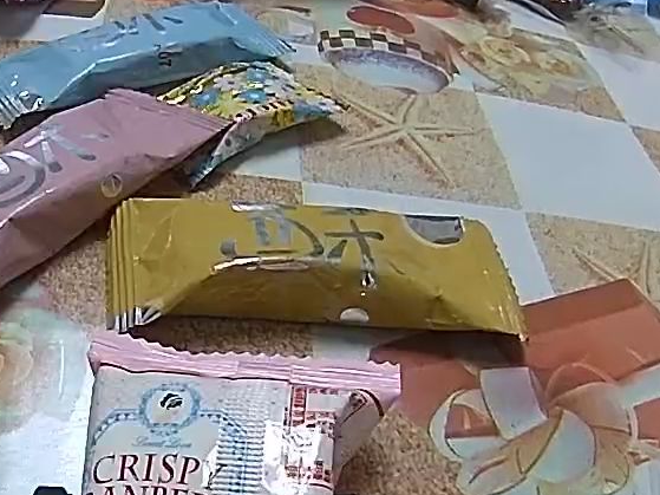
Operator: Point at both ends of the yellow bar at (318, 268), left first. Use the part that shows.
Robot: (104, 251) and (529, 289)
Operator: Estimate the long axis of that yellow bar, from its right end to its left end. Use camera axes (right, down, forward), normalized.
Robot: [-0.96, -0.09, -0.27]
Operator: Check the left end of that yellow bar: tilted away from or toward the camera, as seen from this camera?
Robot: Toward the camera
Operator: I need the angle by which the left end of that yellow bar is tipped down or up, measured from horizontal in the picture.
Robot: 5 deg up
